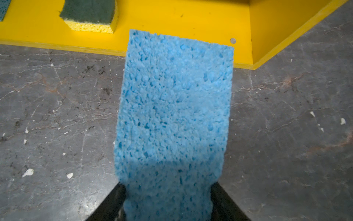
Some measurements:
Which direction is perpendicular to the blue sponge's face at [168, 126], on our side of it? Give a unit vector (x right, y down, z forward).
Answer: x=0.12, y=-0.08, z=-0.99
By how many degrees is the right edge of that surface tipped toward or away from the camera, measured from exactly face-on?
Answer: Away from the camera by 3 deg
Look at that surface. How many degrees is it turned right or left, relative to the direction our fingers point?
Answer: Right by 3 deg
